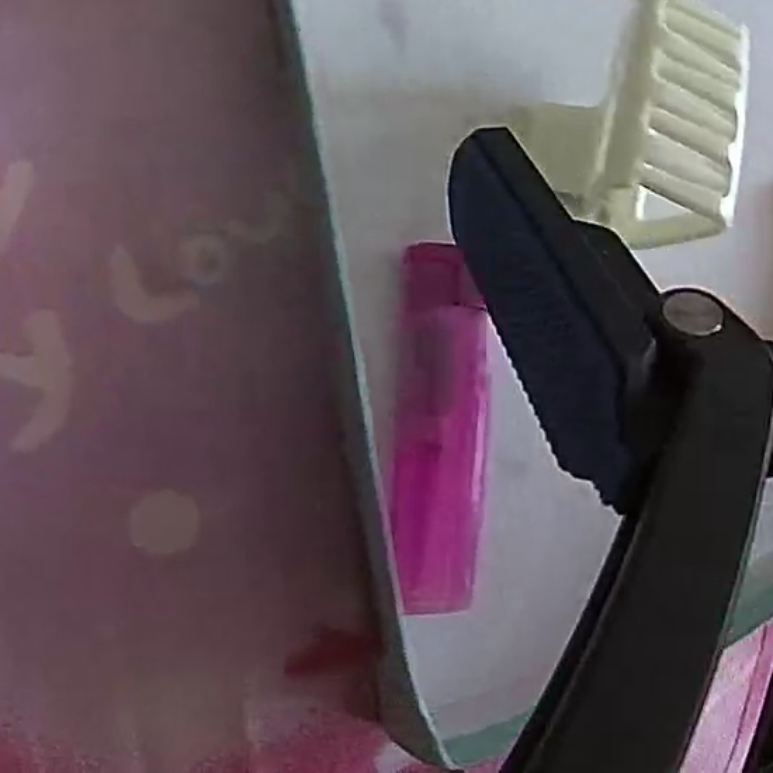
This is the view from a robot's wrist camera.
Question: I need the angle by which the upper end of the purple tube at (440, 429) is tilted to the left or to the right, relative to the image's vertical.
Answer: Right by 2 deg

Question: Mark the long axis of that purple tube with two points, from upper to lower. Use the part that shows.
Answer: (442, 242) and (428, 614)

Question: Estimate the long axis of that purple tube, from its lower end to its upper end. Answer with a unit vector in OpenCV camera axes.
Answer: [0.01, -1.00, 0.04]

